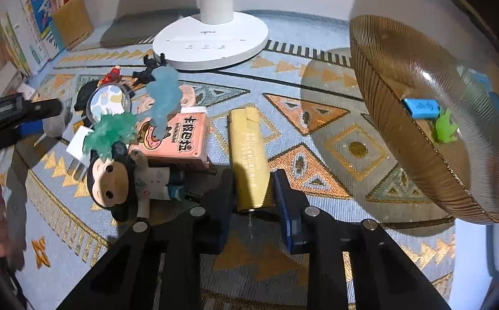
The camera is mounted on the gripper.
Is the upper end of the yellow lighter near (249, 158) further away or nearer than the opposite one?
Further away
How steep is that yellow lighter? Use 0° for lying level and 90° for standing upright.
1 degree
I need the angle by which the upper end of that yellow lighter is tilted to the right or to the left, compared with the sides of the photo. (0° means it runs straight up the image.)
Left by 9 degrees
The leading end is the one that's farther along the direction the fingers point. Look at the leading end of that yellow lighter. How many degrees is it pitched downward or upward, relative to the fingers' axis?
Up by 40 degrees
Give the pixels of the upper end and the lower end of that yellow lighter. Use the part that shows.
(241, 107) and (257, 208)
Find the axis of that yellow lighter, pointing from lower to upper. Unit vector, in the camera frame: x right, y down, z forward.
[-0.14, -0.89, 0.44]
